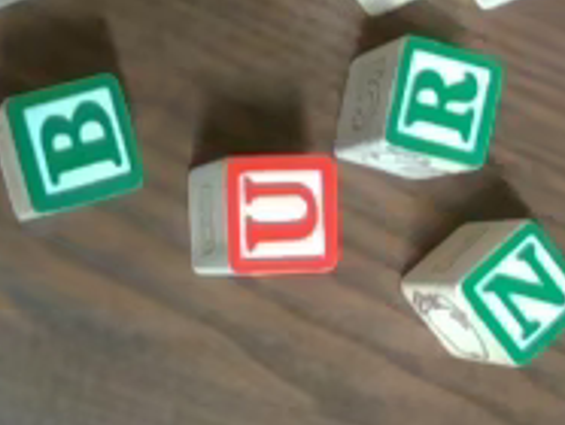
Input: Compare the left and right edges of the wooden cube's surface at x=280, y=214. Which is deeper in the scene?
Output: the right edge
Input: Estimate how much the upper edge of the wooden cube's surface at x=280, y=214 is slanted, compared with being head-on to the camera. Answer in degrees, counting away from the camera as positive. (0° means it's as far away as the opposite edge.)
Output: 3
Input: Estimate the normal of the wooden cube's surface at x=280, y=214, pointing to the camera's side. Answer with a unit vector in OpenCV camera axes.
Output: x=0.37, y=-0.04, z=-0.93
